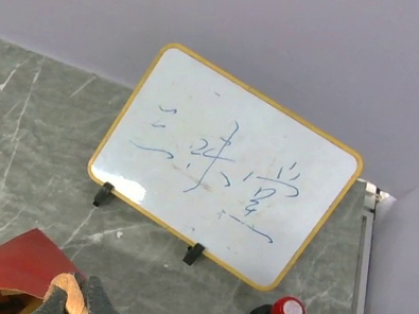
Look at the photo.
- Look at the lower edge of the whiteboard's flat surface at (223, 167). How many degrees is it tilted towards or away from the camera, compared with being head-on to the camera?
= 5° towards
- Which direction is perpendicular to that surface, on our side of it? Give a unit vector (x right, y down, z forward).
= (0.10, -0.11, -0.99)
